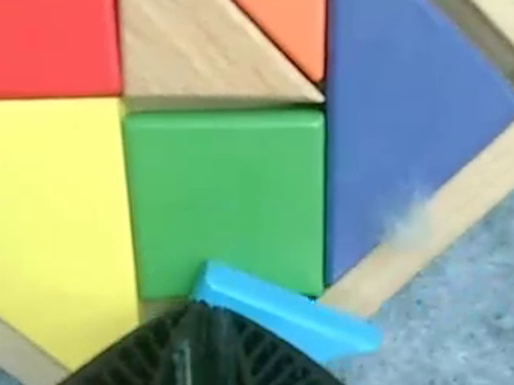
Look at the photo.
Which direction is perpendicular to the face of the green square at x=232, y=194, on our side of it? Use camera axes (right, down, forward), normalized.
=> [0.00, 0.40, -0.92]
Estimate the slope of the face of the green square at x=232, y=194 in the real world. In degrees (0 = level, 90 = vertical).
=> 2 degrees
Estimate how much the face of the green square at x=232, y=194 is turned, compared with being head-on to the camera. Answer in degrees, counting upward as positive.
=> -24
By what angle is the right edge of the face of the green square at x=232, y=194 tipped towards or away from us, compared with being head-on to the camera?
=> towards by 2 degrees
